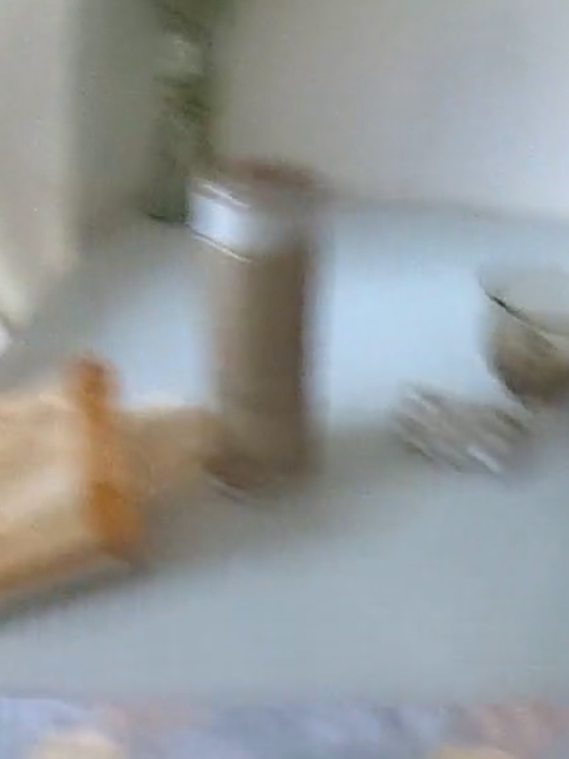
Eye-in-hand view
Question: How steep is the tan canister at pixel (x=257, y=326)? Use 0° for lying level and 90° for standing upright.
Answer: 89 deg

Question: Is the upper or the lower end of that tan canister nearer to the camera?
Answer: upper

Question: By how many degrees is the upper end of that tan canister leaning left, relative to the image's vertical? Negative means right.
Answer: 1

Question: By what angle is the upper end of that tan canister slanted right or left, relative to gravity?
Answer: left by 1 deg

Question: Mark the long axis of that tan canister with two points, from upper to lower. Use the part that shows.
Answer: (x=260, y=162) and (x=266, y=490)

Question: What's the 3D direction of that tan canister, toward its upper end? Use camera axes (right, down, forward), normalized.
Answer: x=-0.04, y=-0.85, z=-0.52

